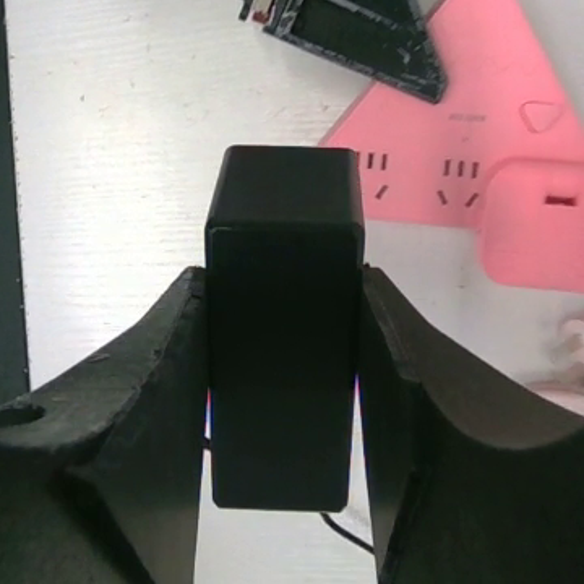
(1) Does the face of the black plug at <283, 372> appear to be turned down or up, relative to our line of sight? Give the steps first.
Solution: Normal (right, down, forward): [-0.02, 0.45, -0.89]
Result: down
